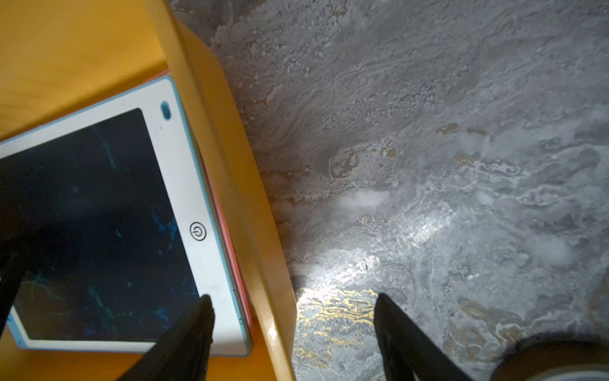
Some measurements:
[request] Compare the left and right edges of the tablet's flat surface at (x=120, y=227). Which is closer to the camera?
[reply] right
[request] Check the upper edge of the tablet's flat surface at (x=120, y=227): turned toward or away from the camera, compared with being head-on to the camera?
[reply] toward
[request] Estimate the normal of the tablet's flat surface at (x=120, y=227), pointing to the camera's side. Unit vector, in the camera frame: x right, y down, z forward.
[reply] (-0.20, 0.22, -0.95)
